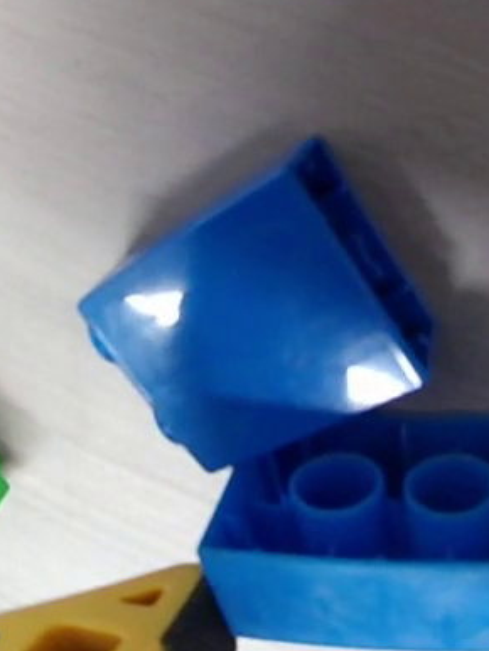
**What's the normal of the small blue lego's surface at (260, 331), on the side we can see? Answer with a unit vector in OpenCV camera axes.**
x=-0.29, y=0.44, z=-0.85

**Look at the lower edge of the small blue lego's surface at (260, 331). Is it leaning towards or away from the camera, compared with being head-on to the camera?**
Away

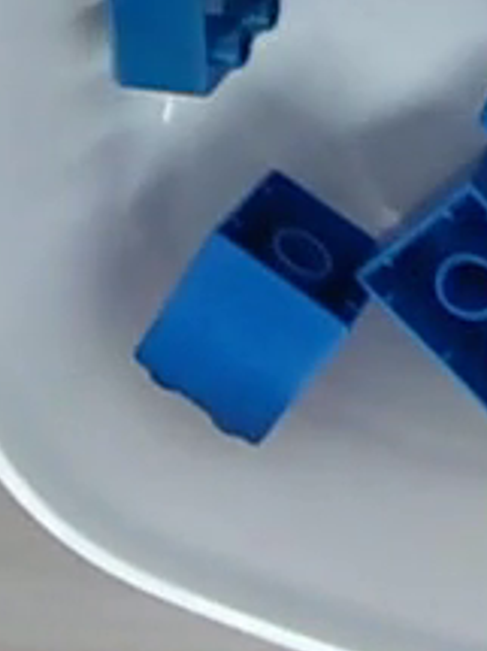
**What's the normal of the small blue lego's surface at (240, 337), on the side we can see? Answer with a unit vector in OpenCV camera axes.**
x=-0.37, y=0.48, z=-0.79

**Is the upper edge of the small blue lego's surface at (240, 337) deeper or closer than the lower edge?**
Closer

